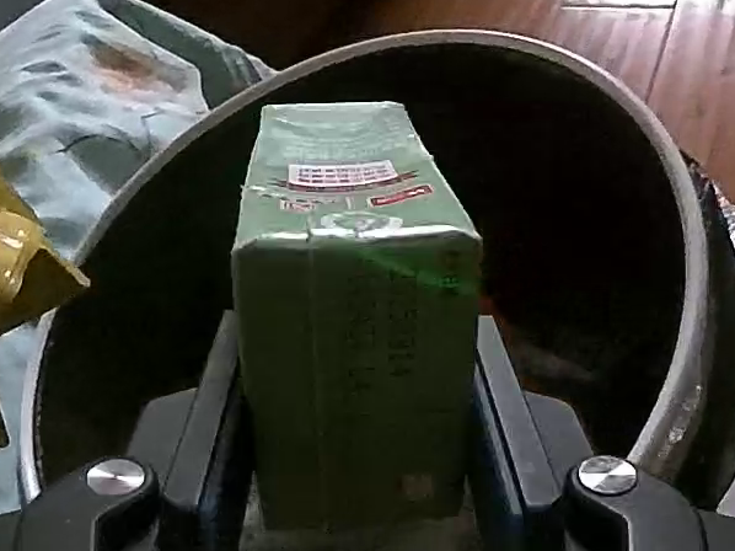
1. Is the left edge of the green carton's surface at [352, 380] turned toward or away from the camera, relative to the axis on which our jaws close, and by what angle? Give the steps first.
Normal (right, down, forward): [0.07, 0.37, -0.93]
Line between the fingertips: [1.00, 0.00, 0.03]
Result: Toward by 3 deg
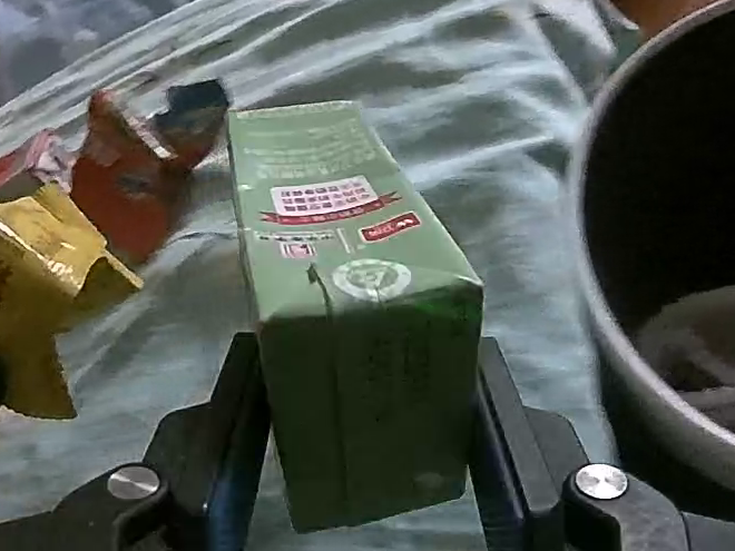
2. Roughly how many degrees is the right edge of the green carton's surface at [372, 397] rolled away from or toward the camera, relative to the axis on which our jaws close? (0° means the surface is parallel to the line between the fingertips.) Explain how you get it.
Normal (right, down, forward): [0.13, 0.48, -0.87]
Line between the fingertips: [1.00, 0.00, 0.02]
Result: Away by 7 deg
